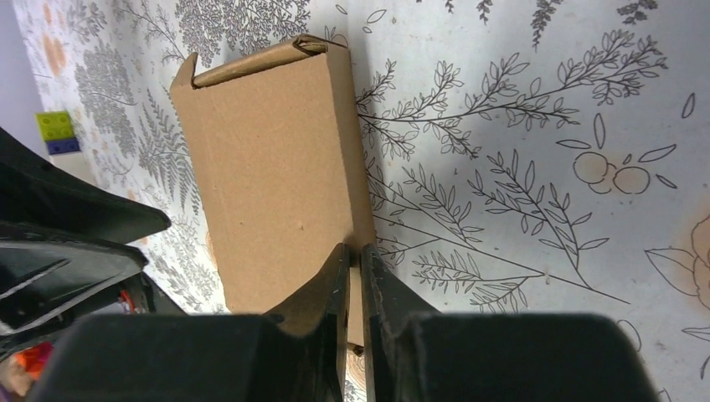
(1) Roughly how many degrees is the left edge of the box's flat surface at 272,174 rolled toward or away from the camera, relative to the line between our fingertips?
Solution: 33 degrees away from the camera
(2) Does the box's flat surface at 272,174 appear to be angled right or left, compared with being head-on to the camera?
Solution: Left
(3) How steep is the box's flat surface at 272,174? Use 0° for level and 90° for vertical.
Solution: 6 degrees
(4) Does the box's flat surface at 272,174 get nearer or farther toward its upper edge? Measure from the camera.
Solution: Nearer
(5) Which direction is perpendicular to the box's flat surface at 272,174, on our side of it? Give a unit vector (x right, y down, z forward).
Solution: x=-0.56, y=0.29, z=-0.77
